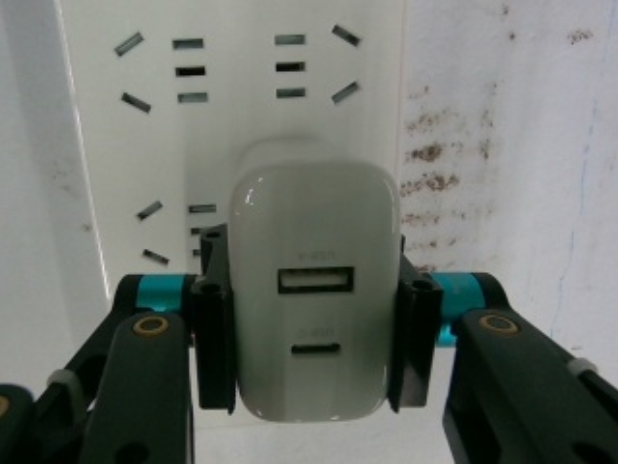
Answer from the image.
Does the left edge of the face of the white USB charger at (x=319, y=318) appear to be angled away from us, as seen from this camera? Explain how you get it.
Normal (right, down, forward): (0.15, 0.28, -0.95)
Result: No
